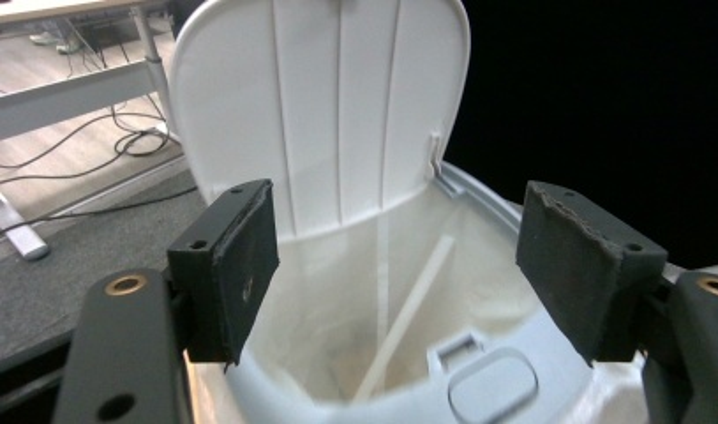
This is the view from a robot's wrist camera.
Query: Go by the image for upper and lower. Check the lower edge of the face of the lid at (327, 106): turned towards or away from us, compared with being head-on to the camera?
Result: away
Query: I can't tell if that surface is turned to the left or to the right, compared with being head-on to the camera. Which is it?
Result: right
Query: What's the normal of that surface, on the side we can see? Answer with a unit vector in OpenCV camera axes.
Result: x=0.46, y=0.59, z=-0.66
